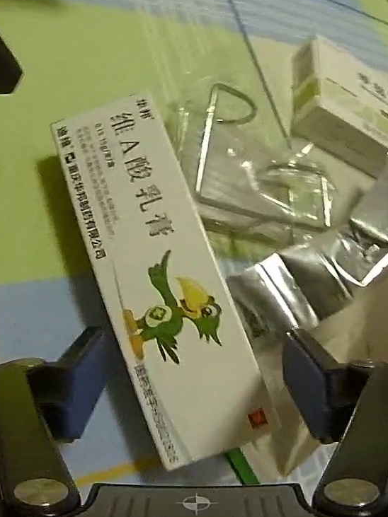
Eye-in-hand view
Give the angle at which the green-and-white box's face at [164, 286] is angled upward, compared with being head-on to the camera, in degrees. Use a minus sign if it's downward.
14
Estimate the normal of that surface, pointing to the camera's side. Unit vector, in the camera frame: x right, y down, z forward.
x=0.02, y=-0.29, z=-0.96
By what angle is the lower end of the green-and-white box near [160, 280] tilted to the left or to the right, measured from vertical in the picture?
19 degrees right
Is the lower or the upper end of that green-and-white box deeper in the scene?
upper
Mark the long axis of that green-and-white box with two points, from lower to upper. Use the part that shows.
[220, 452] and [104, 105]
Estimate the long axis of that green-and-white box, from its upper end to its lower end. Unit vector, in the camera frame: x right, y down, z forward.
x=0.32, y=0.91, z=-0.26
